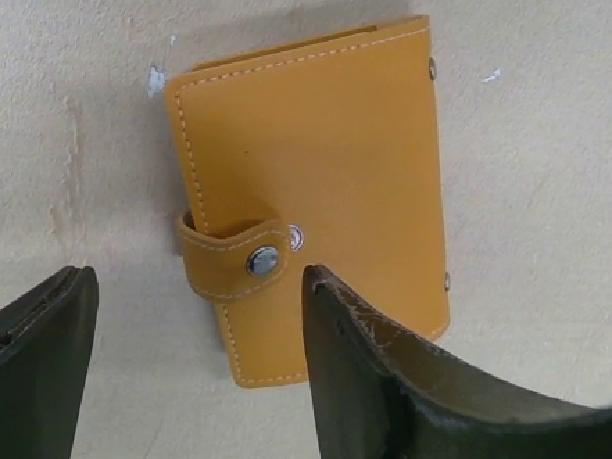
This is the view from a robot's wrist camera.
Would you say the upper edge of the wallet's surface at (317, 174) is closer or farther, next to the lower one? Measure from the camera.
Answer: closer
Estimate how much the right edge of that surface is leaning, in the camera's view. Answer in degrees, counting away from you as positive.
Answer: 23
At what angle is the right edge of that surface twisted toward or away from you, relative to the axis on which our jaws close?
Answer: away from me by 14°
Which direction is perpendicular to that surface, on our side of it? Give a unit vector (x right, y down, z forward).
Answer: [0.36, 0.38, -0.85]
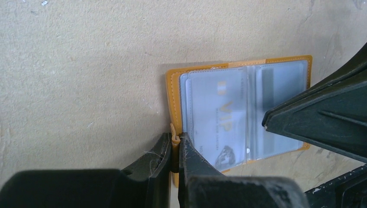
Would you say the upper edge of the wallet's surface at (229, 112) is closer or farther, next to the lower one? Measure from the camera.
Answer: closer
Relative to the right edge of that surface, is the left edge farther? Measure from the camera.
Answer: nope
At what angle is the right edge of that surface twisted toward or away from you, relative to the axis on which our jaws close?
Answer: away from me by 23°
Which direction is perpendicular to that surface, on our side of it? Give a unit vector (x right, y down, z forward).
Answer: [0.38, 0.16, -0.91]
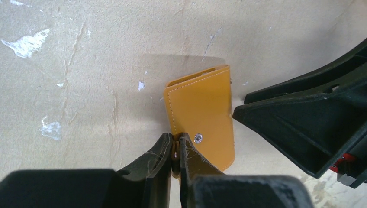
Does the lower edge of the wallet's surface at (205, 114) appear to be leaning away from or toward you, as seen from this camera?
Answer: away from me
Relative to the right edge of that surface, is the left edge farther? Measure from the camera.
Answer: nope
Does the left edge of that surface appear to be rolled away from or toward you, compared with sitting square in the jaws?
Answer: toward me
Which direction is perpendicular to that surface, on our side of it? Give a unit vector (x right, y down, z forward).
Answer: [0.60, 0.18, -0.78]
